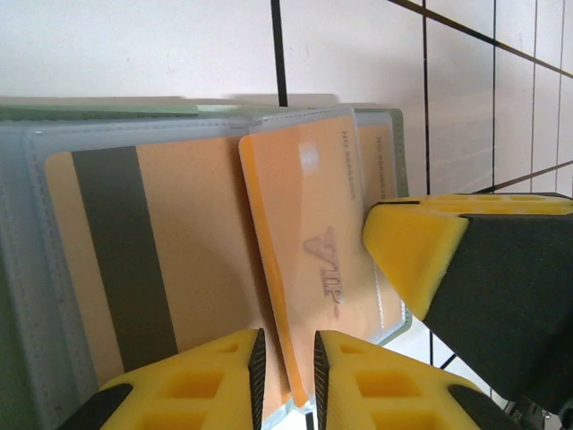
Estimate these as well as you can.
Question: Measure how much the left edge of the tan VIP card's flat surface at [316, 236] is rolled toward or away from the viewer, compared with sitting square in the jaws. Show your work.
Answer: Normal (right, down, forward): [0.69, 0.04, -0.72]
Line between the fingertips: [1.00, 0.00, 0.00]
Result: Toward the viewer by 44°.

